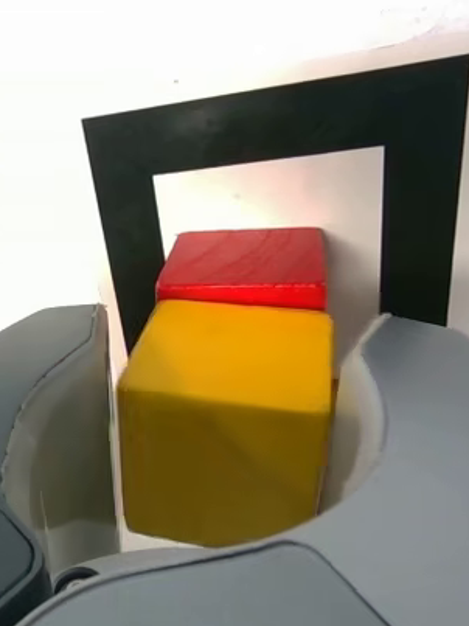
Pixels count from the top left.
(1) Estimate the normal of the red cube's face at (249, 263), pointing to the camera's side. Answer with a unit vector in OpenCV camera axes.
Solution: [-0.05, -0.88, -0.47]
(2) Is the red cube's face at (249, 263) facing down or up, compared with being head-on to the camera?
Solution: Up
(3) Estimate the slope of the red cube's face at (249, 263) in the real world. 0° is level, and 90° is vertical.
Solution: 88 deg
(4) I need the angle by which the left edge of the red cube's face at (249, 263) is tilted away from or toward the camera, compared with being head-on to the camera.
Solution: Away by 6 deg
